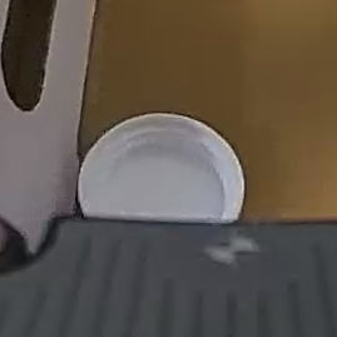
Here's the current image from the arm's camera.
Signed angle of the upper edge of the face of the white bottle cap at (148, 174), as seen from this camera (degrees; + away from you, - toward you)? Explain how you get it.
Normal (right, down, forward): (-0.01, -0.41, -0.91)
Result: 24
